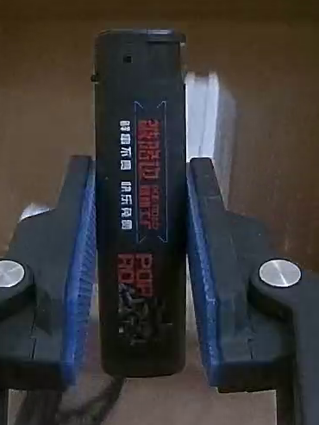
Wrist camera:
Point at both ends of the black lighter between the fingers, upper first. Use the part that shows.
(139, 29) and (140, 378)
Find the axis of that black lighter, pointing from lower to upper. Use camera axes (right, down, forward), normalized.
[0.00, -0.99, -0.12]
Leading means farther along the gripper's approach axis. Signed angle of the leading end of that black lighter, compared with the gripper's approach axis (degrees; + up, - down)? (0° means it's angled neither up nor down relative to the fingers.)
64
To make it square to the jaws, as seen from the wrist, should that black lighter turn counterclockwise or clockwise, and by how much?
0°
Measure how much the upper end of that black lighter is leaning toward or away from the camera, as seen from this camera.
toward by 7°
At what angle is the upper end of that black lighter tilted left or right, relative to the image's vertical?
0°
